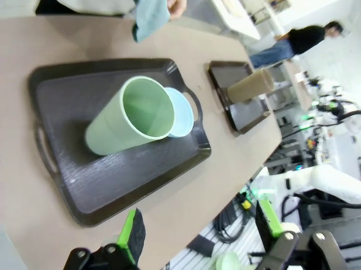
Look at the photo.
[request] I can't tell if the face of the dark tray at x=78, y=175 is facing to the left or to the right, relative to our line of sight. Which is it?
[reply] to the right
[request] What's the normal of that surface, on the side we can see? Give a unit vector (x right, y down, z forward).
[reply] (0.68, -0.27, -0.68)
